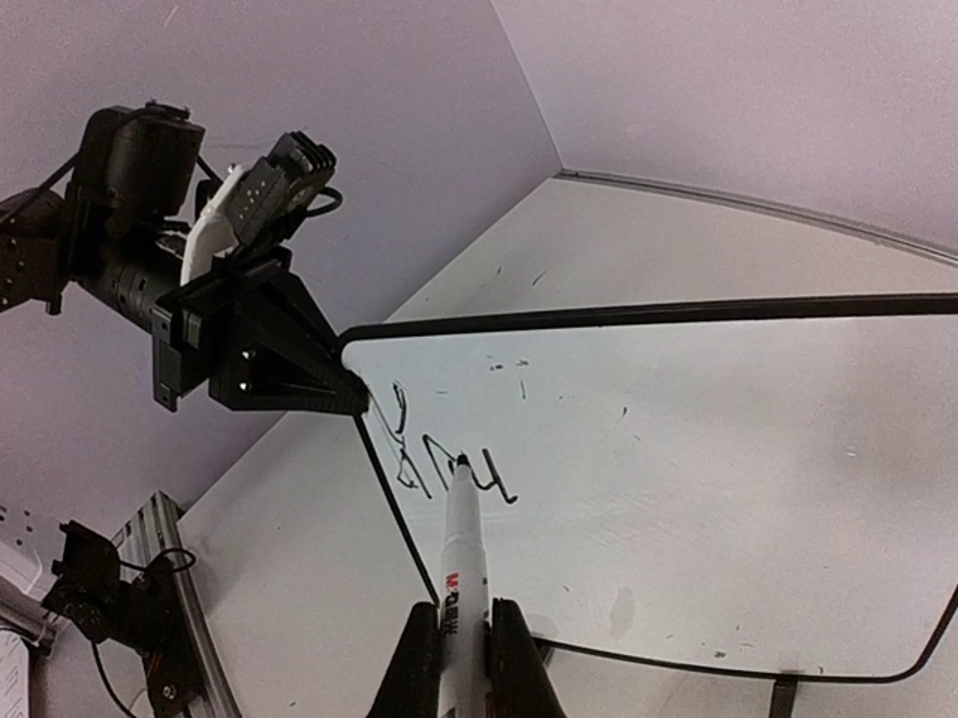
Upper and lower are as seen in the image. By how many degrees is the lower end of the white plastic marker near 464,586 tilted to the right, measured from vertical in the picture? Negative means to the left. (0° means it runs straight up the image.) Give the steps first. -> Ends: lower 465,717; upper 464,455
Result: 0
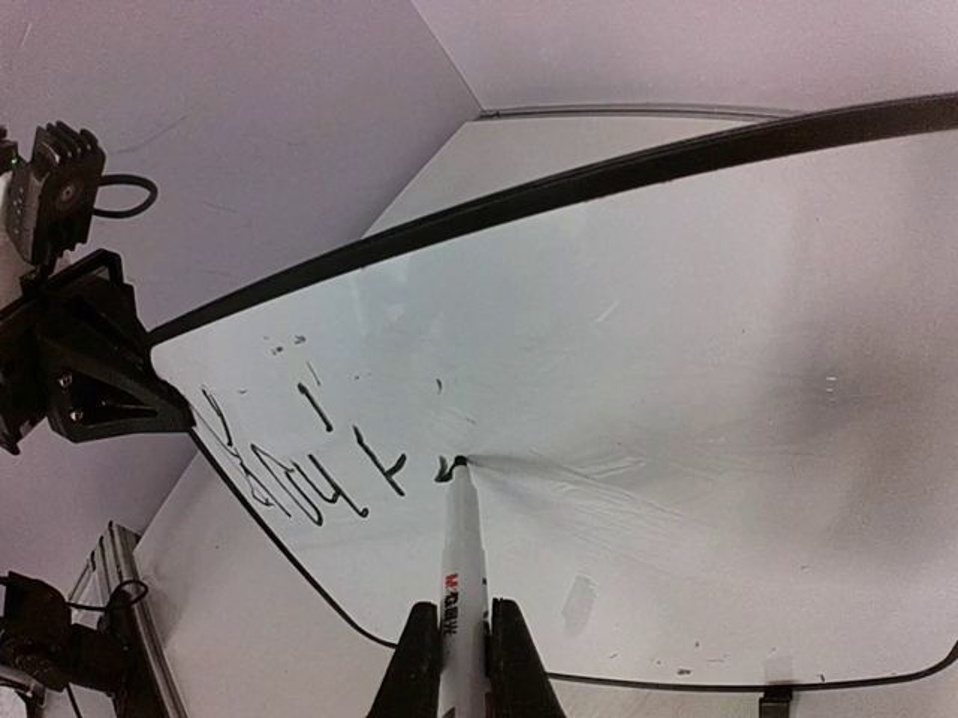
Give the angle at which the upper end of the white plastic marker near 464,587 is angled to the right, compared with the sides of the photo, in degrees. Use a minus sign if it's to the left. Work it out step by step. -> Ends: upper 463,456; lower 465,717
Result: 0
